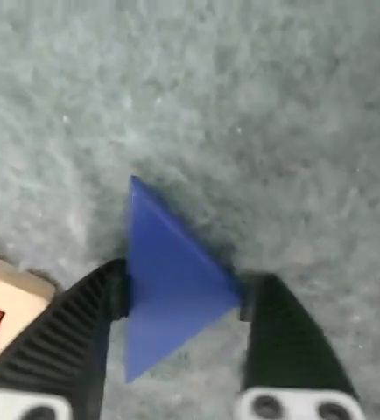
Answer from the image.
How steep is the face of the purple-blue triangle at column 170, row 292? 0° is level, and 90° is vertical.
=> 1°
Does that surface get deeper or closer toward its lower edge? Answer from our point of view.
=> Deeper
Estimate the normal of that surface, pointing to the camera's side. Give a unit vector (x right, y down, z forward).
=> x=0.02, y=0.37, z=-0.93
